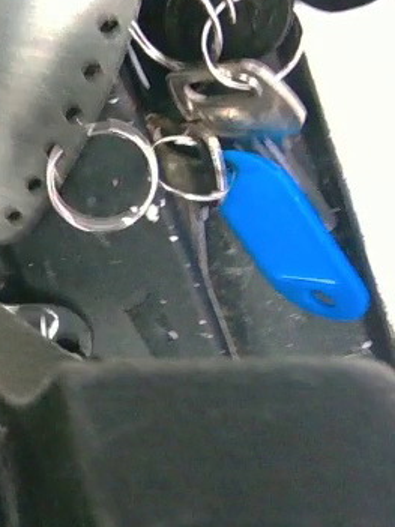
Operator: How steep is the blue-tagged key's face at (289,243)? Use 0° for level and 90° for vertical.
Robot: 12°
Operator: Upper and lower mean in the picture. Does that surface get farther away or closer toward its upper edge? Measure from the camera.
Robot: closer
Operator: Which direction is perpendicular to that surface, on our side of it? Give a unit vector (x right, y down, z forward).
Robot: [-0.22, 0.51, -0.83]
